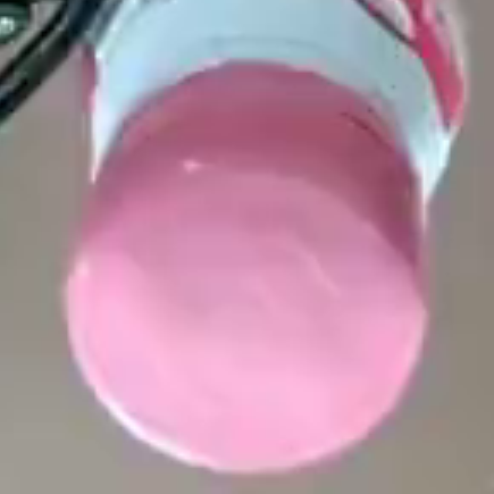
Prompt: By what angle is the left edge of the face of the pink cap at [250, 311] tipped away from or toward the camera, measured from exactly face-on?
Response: toward the camera by 3 degrees

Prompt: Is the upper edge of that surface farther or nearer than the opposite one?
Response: nearer

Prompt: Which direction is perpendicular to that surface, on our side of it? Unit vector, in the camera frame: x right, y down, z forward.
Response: [0.05, 0.31, -0.95]

